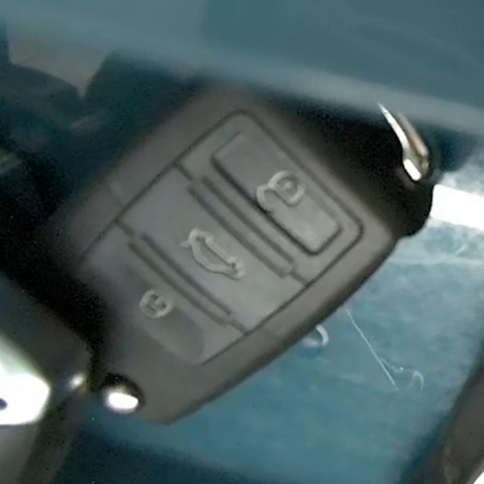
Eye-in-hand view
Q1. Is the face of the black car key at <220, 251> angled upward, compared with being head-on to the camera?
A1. No

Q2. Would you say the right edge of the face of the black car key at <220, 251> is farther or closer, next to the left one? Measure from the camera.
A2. Closer

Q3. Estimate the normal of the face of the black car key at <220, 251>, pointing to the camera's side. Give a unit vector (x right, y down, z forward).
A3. (-0.54, 0.47, -0.70)

